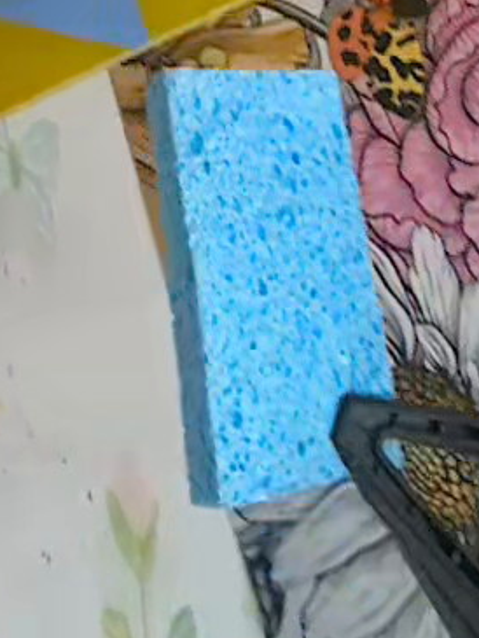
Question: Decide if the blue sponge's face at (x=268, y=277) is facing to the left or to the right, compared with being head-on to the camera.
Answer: Right

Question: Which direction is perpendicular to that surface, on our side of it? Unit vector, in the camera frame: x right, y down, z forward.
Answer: (0.62, -0.07, -0.78)

